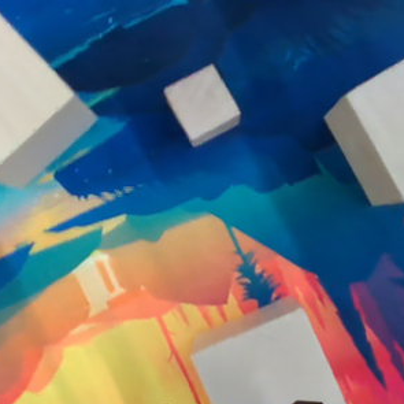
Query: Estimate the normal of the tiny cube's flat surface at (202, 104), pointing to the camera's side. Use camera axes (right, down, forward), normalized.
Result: x=-0.03, y=-0.05, z=-1.00
